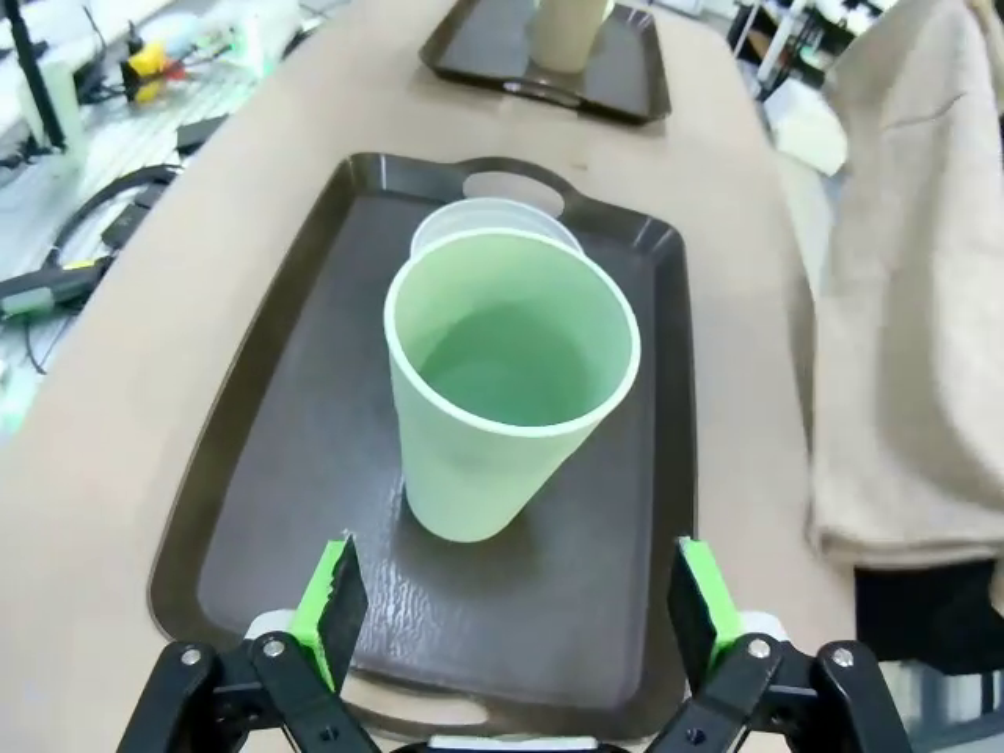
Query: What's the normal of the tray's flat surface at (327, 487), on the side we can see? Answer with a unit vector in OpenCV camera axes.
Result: x=0.17, y=-0.54, z=-0.83
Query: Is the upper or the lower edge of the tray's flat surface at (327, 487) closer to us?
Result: the lower edge
